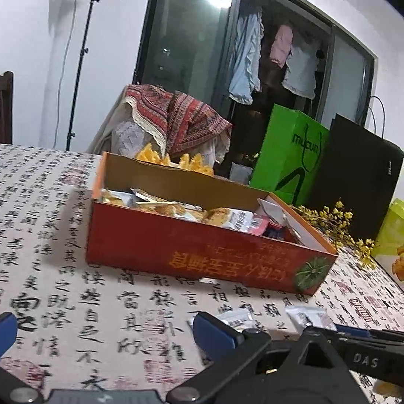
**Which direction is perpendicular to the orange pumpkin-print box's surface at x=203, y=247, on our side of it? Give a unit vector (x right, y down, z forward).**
(0.24, 0.44, -0.87)

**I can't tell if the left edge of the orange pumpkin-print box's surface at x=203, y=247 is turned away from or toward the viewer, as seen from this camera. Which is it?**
toward the viewer

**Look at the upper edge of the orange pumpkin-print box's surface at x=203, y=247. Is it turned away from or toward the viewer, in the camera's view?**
toward the viewer

